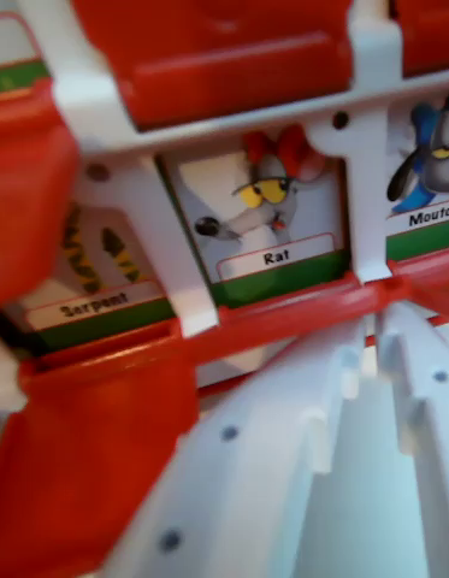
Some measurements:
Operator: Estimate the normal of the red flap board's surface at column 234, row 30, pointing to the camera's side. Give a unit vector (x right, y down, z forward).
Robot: (0.06, 0.59, -0.80)
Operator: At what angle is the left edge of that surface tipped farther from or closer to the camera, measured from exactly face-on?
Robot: 4° closer
